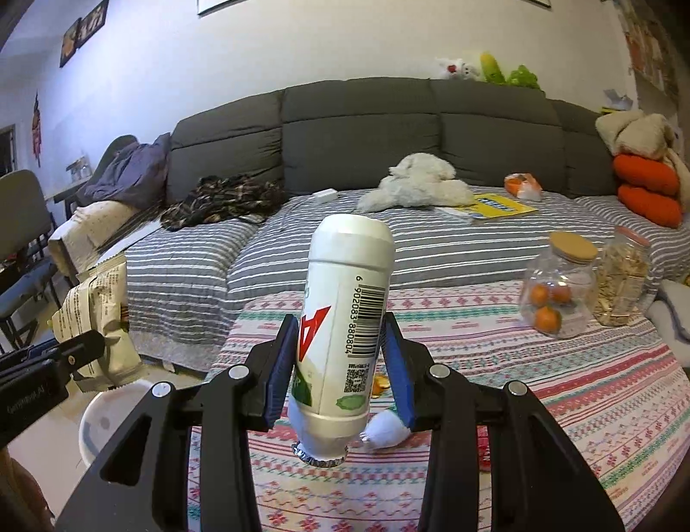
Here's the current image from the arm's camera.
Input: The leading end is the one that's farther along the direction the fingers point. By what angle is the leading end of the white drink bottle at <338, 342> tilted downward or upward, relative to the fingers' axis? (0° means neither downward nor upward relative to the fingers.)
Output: 72° up
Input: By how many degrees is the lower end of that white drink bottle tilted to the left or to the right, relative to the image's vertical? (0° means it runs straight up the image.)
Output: 7° left
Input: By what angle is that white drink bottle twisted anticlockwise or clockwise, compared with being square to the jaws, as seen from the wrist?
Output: 7° clockwise
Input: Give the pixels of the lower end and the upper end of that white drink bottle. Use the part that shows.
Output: <321, 467> and <353, 214>
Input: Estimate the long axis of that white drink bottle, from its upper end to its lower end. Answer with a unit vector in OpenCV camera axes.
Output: x=-0.12, y=0.99, z=-0.02
